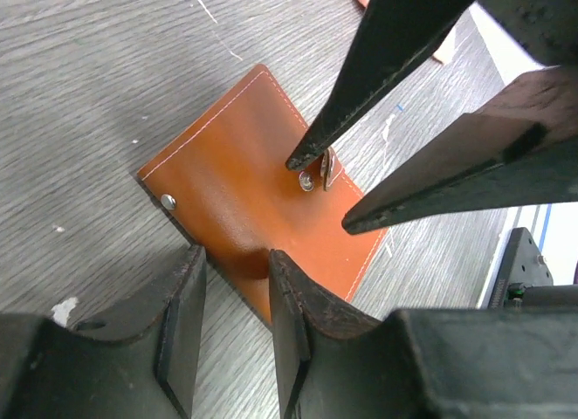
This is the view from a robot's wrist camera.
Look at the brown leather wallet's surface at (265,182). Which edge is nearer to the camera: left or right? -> Left
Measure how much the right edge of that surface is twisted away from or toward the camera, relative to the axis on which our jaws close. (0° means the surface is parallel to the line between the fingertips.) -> Away by 27°
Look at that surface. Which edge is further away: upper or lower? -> Upper
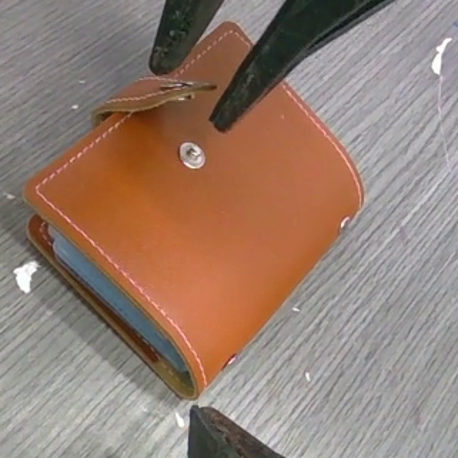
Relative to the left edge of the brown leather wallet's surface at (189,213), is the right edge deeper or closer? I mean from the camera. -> Deeper
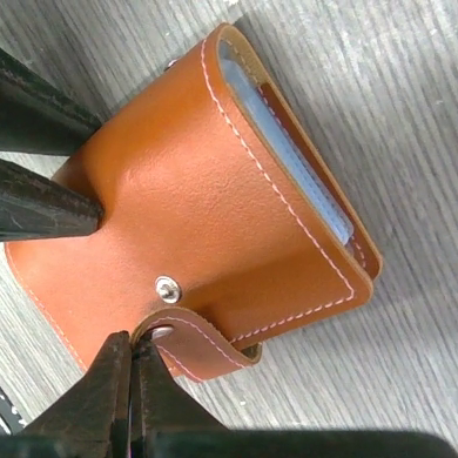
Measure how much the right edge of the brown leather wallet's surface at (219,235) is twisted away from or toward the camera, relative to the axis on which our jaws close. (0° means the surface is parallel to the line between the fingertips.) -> Toward by 33°
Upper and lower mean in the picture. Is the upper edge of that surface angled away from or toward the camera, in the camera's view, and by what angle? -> Toward by 27°
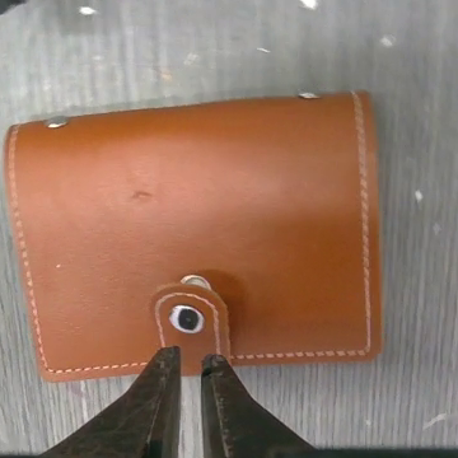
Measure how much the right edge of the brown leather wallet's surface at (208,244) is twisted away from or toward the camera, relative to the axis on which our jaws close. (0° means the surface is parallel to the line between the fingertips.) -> Toward by 9°
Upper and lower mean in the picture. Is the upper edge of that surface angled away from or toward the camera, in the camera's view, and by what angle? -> Toward by 9°
